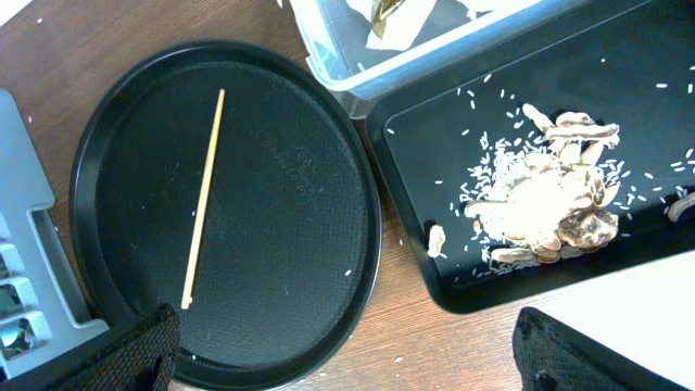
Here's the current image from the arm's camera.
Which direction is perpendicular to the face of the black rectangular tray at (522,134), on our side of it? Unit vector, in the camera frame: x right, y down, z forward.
(-0.25, 0.04, -0.97)
